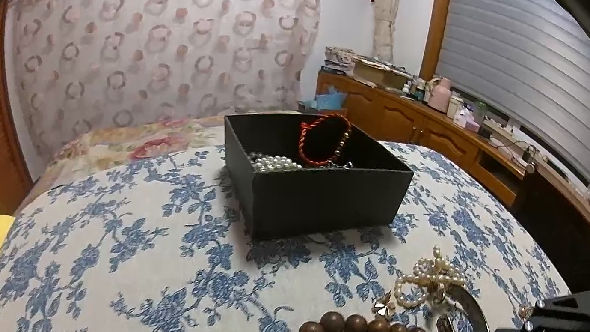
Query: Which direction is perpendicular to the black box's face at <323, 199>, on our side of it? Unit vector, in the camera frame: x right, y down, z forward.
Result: [0.33, 0.48, -0.81]
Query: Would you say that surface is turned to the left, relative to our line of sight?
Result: no
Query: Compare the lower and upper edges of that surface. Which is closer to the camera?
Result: the upper edge
